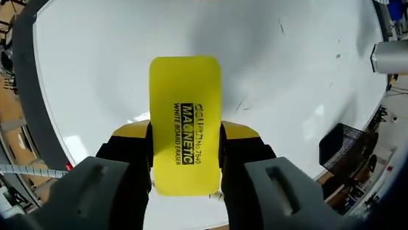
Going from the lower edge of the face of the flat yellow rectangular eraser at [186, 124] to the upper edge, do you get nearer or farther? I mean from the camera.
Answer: Nearer
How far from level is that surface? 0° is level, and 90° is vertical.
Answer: 11°
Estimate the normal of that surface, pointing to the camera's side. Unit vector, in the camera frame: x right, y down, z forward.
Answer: (0.15, 0.15, -0.98)
